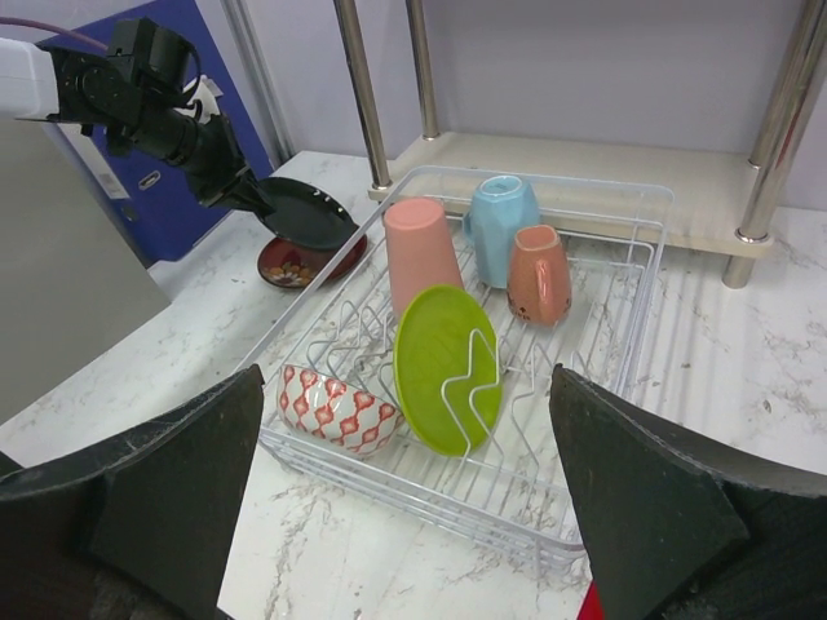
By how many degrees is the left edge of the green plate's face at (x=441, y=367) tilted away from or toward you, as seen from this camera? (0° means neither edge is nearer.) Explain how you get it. Normal (right, down, forward): (0.68, -0.19, -0.70)
Result: 47° toward me.
